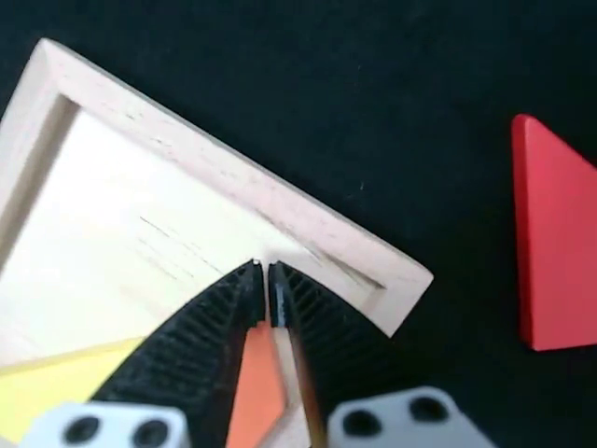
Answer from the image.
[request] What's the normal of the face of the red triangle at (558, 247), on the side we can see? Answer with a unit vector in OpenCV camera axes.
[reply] x=0.03, y=0.19, z=-0.98
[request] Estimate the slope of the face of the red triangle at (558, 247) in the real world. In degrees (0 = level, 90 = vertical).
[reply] 2°
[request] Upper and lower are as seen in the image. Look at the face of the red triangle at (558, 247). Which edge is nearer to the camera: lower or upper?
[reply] the upper edge
